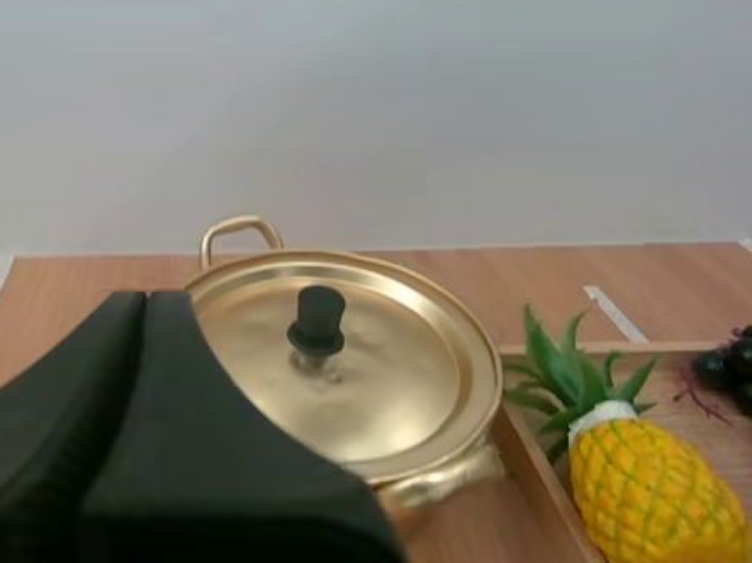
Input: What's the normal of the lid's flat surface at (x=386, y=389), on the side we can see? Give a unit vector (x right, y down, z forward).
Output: (0.14, -0.82, -0.56)
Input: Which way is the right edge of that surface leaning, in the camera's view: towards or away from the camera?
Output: away
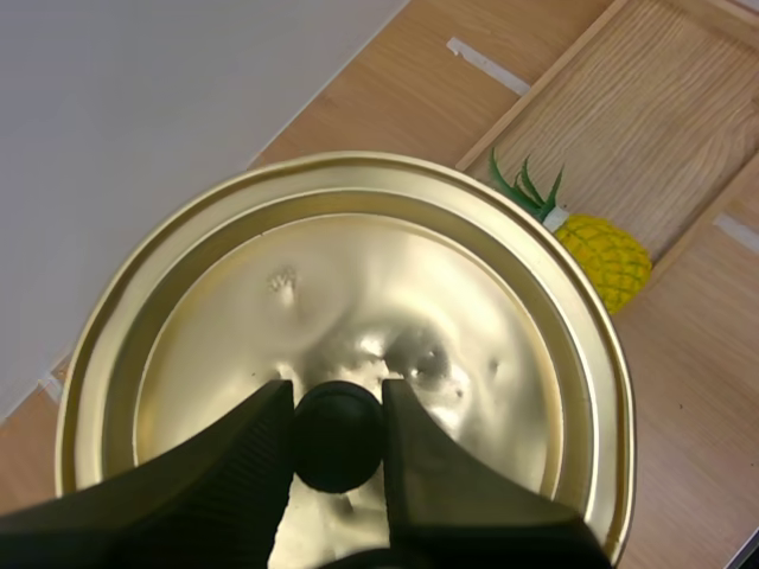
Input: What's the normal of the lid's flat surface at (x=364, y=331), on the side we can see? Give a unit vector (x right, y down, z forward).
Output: (-0.06, -0.10, -0.99)
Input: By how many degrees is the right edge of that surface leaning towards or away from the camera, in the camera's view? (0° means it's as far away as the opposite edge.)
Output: towards by 5 deg
